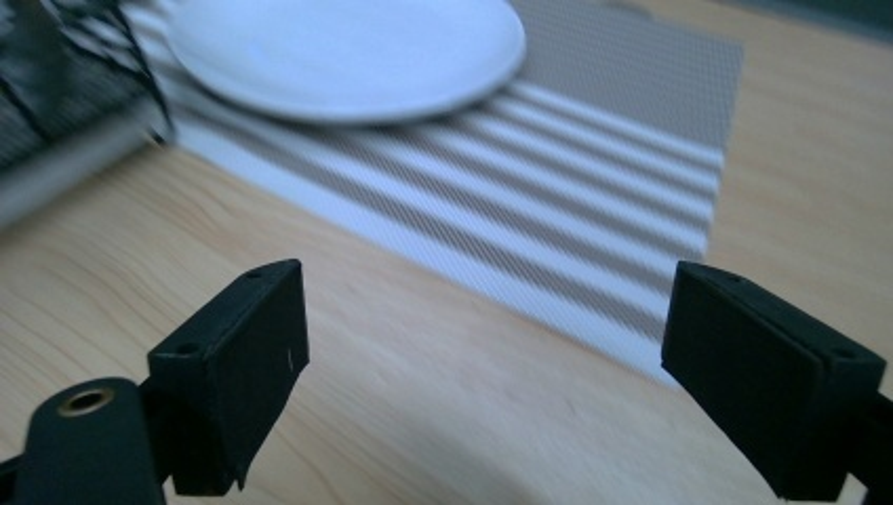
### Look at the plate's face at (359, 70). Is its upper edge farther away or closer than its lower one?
Farther away

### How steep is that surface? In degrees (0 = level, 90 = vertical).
1 degree

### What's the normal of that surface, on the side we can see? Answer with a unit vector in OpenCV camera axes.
[0.07, -0.62, -0.78]

